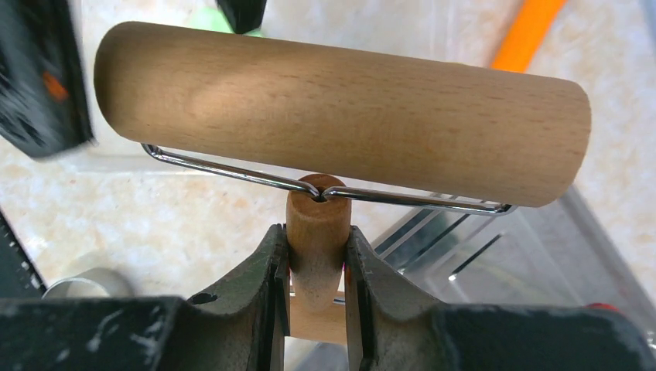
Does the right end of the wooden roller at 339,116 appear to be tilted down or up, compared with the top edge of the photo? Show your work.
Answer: Ends: right 585,155; left 94,79
Result: down
